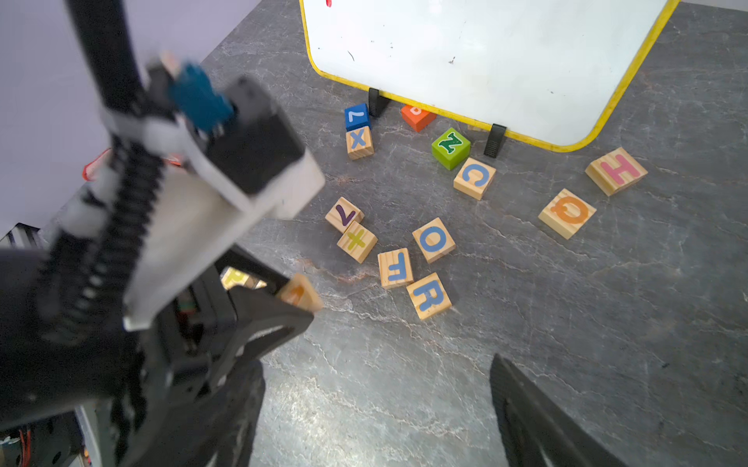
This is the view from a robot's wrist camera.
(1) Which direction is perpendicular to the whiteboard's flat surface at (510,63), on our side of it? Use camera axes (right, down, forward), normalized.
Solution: (-0.59, 0.56, -0.58)
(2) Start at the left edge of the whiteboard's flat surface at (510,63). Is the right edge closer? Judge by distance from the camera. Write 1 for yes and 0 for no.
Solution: 1
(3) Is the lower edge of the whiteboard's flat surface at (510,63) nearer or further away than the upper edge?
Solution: further away
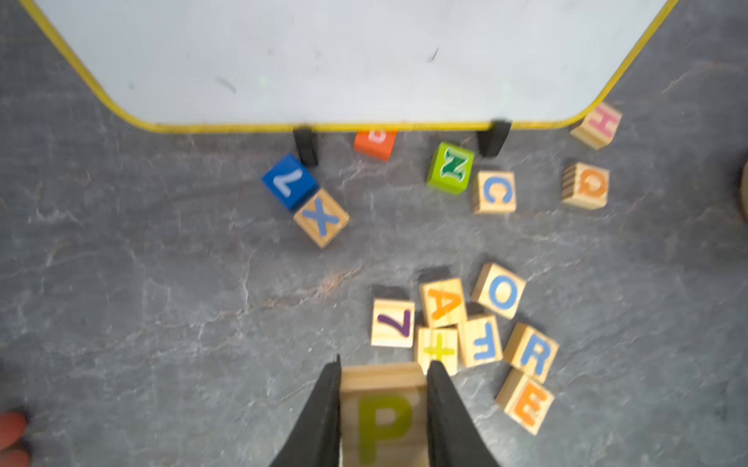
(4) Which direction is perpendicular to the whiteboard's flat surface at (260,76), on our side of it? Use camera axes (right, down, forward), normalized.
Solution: (0.11, 0.84, -0.53)
